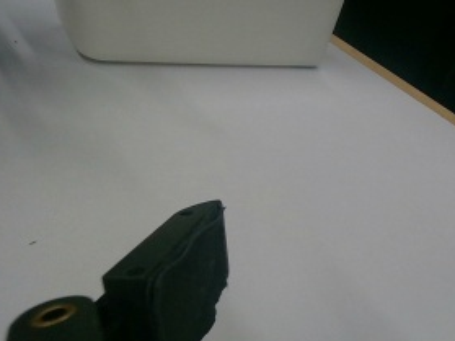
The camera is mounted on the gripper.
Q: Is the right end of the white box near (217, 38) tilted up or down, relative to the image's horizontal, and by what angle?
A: down by 1 degree
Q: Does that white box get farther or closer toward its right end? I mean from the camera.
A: farther
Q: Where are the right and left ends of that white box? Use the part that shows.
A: (341, 39) and (66, 37)
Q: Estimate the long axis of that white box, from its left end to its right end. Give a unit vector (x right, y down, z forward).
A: (0.91, -0.21, 0.34)
